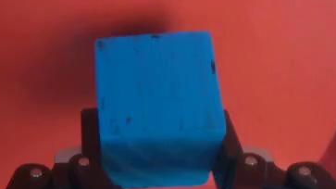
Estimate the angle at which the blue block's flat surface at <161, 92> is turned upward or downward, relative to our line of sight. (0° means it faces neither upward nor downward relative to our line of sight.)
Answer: 43° up
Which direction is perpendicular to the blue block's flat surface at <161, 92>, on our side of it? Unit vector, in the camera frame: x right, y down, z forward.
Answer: x=0.00, y=-0.67, z=-0.74
